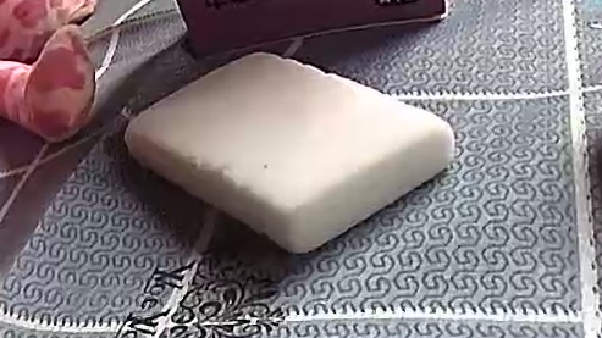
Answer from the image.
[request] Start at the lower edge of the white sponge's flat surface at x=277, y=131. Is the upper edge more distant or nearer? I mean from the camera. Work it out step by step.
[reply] Normal (right, down, forward): x=-0.23, y=-0.79, z=-0.57
Result: More distant.
